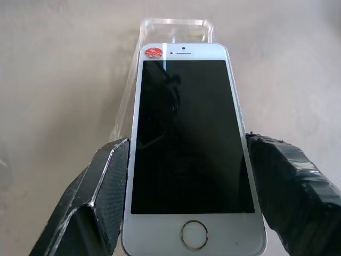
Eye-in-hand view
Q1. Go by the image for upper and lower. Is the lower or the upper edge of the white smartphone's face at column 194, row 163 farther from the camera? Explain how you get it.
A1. Normal (right, down, forward): x=-0.02, y=-0.54, z=-0.84
Result: Upper

